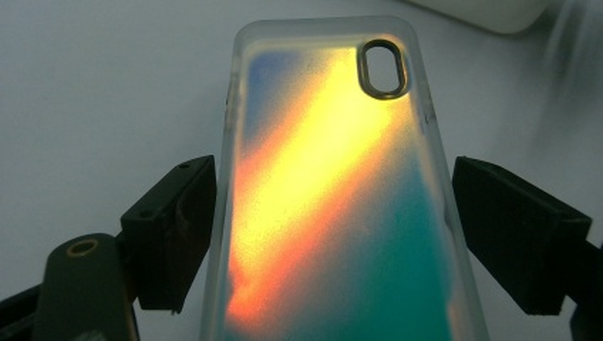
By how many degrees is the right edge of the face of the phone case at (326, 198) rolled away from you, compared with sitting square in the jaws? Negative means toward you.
-2
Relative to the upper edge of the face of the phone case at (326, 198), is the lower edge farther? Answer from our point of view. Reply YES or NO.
NO
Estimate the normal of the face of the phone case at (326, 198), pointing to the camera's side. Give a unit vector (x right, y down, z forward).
x=-0.04, y=-0.44, z=-0.90
